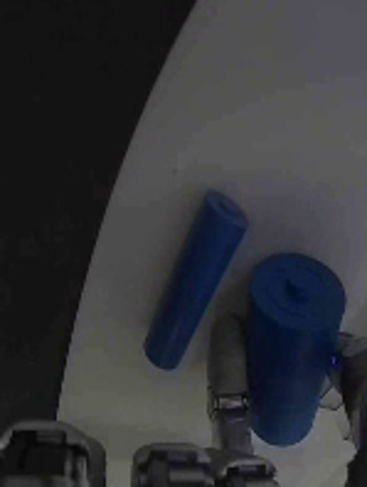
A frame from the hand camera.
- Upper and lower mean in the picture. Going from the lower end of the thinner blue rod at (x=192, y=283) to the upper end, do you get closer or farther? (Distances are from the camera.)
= closer
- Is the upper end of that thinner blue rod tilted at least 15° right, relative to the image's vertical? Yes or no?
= yes
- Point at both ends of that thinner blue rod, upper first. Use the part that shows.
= (x=231, y=201) and (x=157, y=367)
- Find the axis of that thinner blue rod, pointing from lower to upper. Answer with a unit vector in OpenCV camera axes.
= [0.42, -0.81, -0.42]
